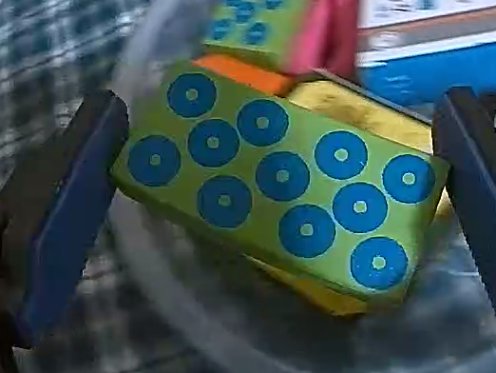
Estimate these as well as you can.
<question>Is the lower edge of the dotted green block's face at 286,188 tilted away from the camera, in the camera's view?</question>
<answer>nope</answer>
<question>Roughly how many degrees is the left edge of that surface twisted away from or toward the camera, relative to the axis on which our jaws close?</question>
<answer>away by 2 deg</answer>
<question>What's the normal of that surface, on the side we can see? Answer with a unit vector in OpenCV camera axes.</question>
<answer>[-0.09, -0.28, -0.95]</answer>
